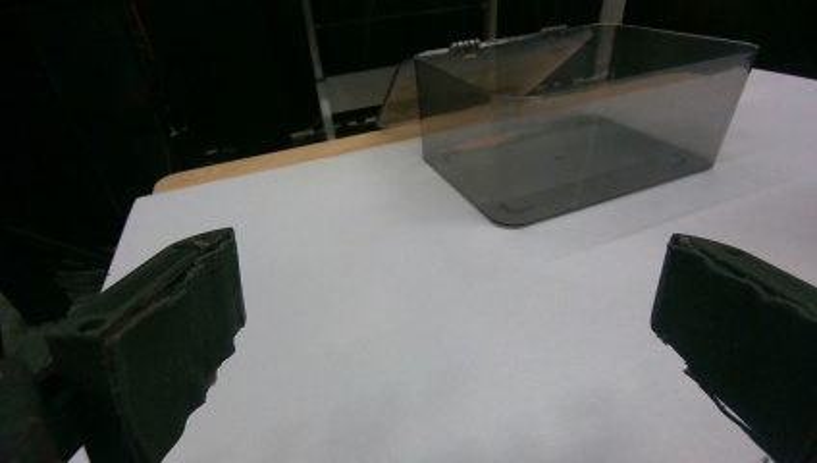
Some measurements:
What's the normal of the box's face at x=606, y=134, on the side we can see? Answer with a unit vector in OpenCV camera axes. x=0.35, y=0.51, z=-0.78
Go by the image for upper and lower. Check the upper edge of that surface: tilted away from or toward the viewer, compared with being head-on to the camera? Toward.
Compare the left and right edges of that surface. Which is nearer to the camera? Left.
